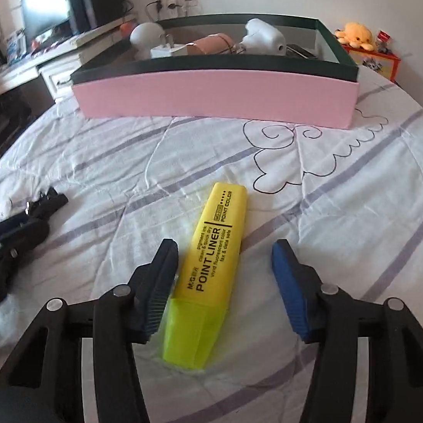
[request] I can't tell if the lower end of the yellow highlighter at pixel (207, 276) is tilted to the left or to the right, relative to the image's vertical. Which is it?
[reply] Left.
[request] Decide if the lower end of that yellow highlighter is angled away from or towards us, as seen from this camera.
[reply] Towards.
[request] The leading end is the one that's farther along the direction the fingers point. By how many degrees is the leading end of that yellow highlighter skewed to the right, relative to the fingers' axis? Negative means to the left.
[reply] 13
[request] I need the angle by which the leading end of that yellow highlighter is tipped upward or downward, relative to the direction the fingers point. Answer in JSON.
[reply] {"direction": "up", "degrees": 33}
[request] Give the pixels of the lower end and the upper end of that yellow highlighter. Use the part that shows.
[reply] (184, 367) and (230, 182)
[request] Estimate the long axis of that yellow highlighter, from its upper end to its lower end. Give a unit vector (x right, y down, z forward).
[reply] (-0.22, 0.79, -0.57)
